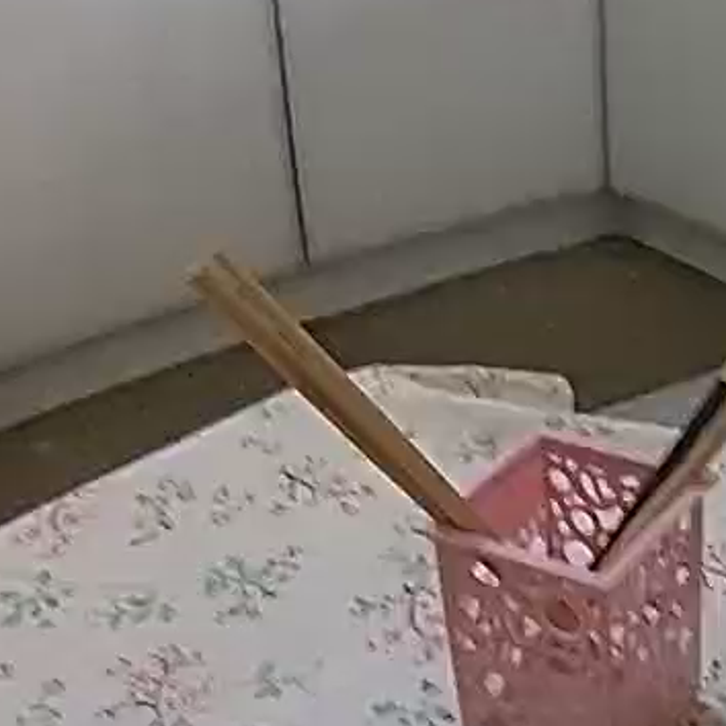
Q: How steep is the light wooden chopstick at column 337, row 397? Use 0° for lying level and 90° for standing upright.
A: 56°.
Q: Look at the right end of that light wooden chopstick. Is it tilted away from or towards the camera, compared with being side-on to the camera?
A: Away.
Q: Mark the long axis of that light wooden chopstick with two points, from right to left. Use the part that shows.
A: column 475, row 533 and column 201, row 261
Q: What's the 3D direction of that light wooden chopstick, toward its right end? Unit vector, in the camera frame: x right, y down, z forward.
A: [0.66, 0.68, 0.32]
